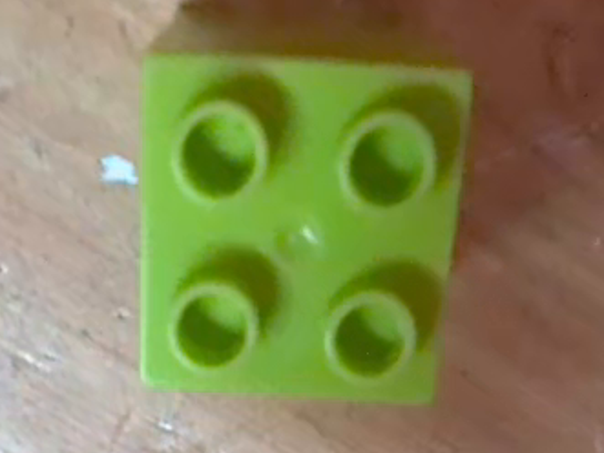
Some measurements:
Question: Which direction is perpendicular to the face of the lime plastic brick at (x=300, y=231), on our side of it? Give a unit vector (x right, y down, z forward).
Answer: [-0.02, 0.24, -0.97]

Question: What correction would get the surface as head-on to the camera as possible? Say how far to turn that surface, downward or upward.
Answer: turn it 14 degrees upward

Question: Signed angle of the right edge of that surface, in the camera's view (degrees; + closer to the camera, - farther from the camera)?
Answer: 1

